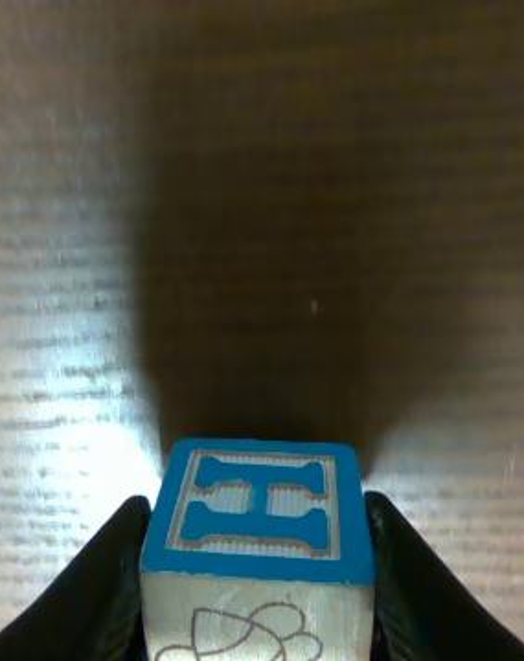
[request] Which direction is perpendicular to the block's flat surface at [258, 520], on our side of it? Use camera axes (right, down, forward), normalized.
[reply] [0.01, -0.88, -0.47]
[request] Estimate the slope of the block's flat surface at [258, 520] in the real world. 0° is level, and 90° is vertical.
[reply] 81 degrees
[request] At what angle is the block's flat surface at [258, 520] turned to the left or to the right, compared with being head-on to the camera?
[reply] 1 degree right
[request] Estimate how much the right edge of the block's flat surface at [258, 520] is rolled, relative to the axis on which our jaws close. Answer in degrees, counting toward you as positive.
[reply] 0
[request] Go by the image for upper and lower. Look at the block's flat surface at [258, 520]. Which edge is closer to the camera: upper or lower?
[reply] Lower
